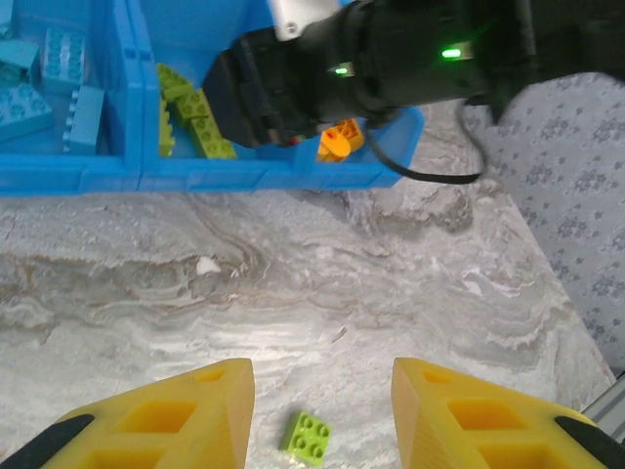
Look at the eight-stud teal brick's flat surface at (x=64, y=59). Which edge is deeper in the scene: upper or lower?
the upper edge

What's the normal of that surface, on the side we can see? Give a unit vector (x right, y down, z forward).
x=0.45, y=-0.44, z=-0.78

